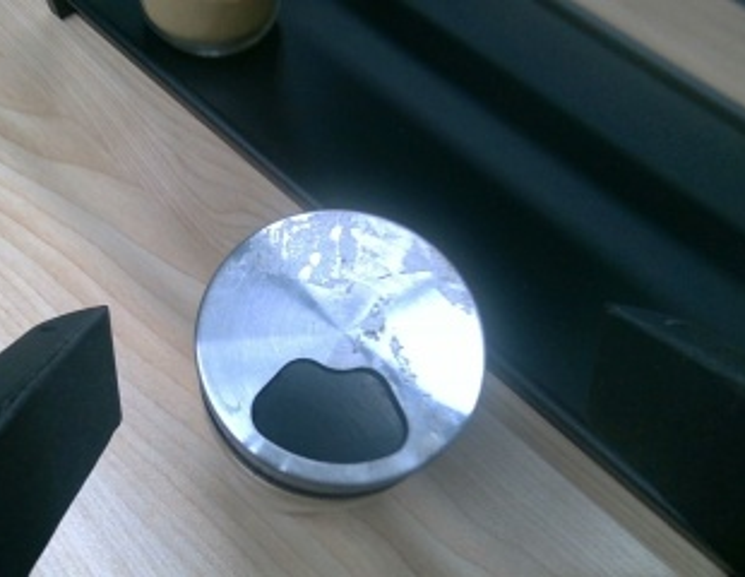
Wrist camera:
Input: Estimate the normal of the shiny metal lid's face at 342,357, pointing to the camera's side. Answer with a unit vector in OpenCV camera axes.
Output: x=0.07, y=-0.37, z=-0.93
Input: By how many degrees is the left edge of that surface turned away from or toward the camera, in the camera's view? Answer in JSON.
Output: {"direction": "toward", "degrees": 1}
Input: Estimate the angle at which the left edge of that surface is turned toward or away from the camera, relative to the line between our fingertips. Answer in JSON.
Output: {"direction": "away", "degrees": 3}
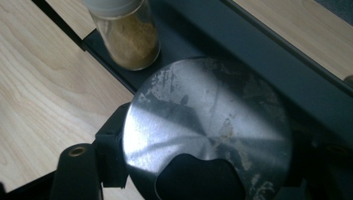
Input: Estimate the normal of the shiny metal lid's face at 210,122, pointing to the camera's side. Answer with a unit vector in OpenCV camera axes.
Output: x=-0.04, y=-0.19, z=-0.98
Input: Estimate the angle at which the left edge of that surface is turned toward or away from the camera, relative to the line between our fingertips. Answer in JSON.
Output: {"direction": "away", "degrees": 3}
